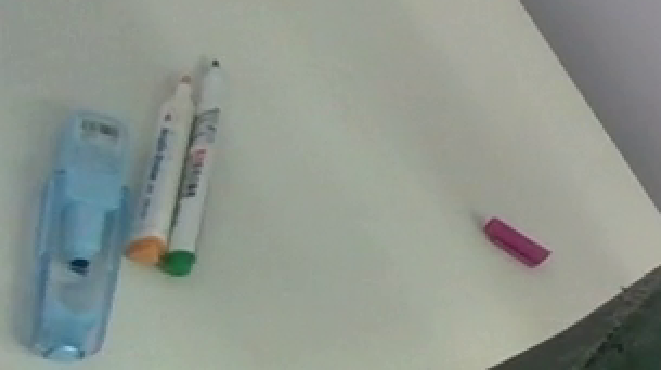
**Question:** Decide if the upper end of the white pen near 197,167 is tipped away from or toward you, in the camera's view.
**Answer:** Away.

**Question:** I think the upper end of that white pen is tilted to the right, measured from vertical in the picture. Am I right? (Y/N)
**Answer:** Y

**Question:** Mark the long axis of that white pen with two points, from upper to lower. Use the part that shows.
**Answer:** 216,61 and 178,275

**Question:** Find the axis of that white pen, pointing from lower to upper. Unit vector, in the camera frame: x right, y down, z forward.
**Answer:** [0.03, -0.73, 0.68]

